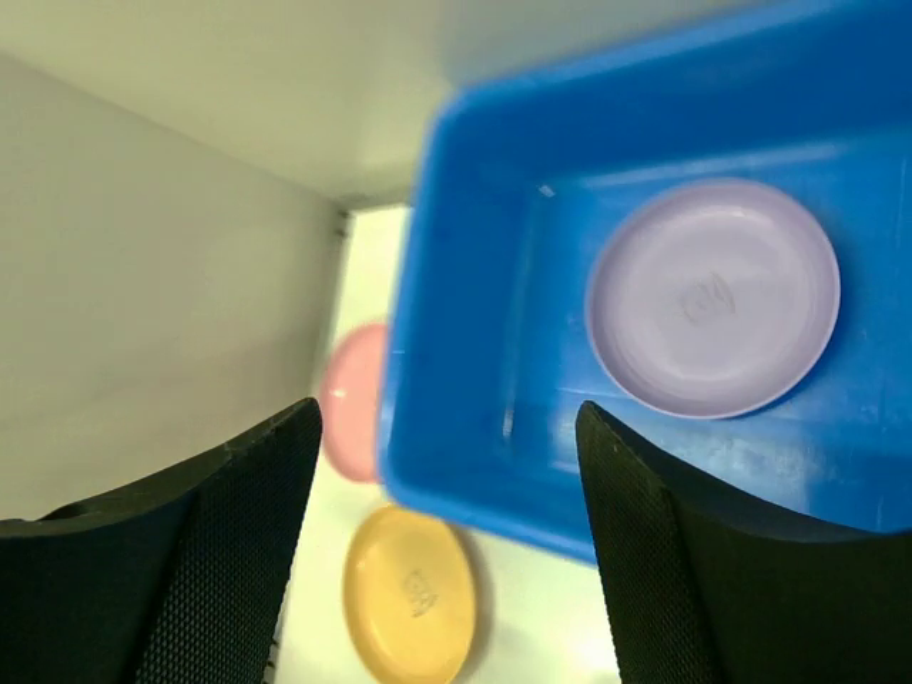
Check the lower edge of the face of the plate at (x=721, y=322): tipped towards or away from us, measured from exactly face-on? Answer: towards
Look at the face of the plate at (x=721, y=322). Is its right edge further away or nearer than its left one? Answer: nearer
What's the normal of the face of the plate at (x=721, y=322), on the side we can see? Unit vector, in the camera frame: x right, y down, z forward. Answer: x=-0.67, y=-0.16, z=-0.73
